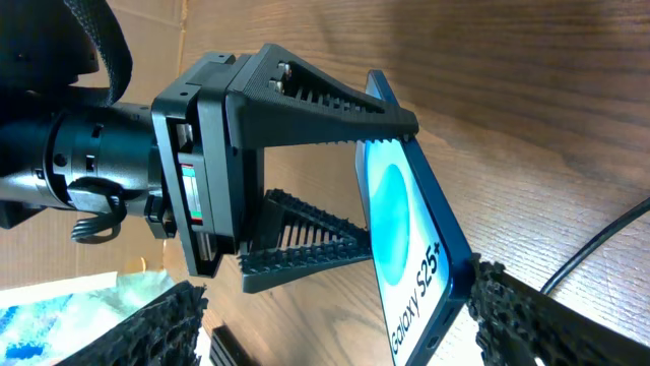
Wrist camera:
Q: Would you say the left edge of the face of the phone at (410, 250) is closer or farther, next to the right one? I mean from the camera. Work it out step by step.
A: Normal (right, down, forward): [-0.99, 0.00, -0.10]
Result: Farther.
